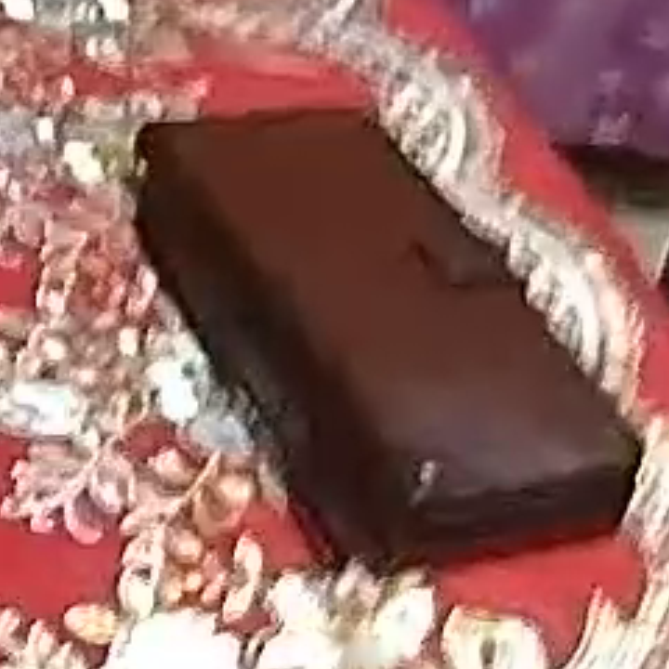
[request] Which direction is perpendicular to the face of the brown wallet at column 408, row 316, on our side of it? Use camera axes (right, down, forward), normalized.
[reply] x=0.26, y=-0.79, z=-0.56
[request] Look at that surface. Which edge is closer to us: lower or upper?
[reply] lower
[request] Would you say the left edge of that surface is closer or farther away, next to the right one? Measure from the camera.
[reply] closer
